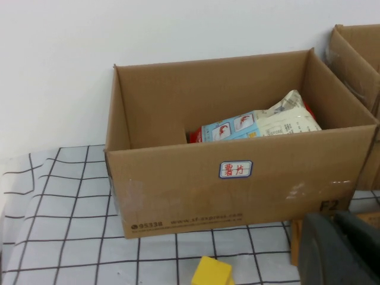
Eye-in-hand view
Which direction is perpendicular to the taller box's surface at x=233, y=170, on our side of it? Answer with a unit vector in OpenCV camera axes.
[0.14, 0.63, -0.76]
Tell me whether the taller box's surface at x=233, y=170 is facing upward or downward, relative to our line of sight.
Down.
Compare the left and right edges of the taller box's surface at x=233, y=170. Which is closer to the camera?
Left.
